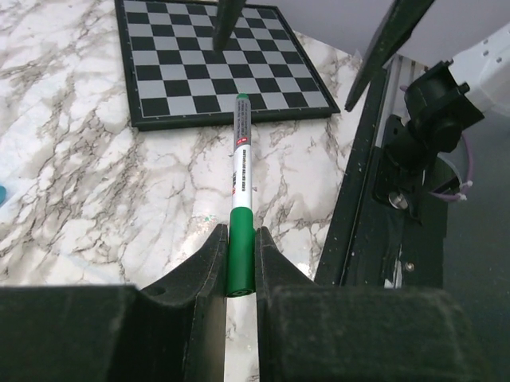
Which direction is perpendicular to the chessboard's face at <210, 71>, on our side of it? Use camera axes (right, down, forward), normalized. (0.21, -0.54, -0.81)
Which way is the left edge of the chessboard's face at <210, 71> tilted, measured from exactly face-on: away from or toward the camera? Toward the camera
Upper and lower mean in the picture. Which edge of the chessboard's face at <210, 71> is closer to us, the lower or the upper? The lower edge
